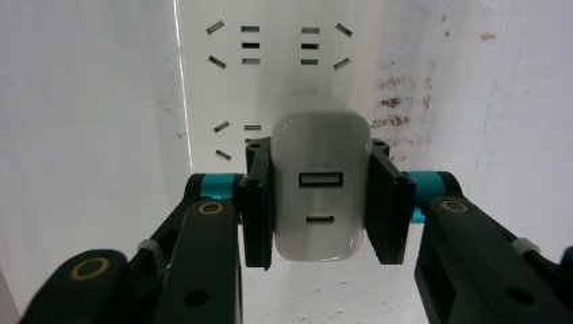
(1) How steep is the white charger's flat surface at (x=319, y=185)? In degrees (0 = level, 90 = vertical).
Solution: 5 degrees
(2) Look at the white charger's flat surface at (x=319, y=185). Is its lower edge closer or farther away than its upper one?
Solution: farther away
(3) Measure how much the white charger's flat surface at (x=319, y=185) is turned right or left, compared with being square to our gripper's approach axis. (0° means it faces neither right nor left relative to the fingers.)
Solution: 0 degrees
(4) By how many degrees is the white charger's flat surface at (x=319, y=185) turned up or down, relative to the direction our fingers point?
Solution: 0 degrees
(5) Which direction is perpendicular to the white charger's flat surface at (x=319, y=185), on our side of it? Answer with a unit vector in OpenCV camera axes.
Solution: [0.00, 0.30, -0.95]
